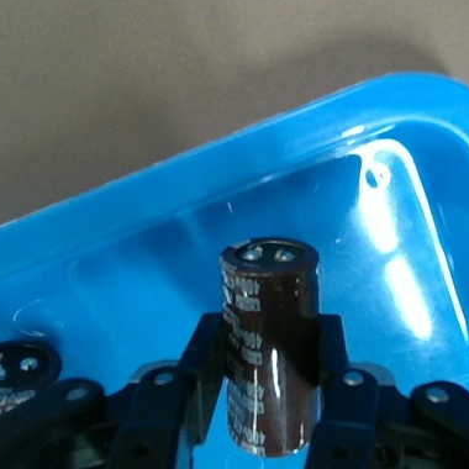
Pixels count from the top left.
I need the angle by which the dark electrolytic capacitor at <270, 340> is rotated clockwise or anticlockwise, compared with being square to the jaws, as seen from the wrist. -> 0°
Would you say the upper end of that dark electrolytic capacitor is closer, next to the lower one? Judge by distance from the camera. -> yes
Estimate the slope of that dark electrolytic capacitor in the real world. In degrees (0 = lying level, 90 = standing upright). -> 7°
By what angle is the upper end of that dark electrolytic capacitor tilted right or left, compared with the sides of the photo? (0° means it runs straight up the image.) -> 2° left
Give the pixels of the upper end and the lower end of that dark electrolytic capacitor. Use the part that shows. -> <266, 238> and <274, 456>
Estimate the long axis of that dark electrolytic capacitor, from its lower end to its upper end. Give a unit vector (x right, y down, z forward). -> [-0.05, -0.96, -0.28]
